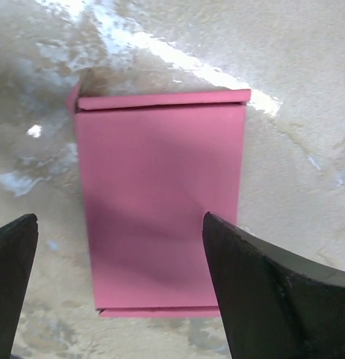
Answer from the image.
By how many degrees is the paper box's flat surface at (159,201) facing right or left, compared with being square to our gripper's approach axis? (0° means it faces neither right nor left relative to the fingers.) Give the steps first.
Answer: Normal (right, down, forward): (0.13, 0.32, -0.94)
Fingers: (-0.11, -0.76, 0.64)
Result: Left by 2°
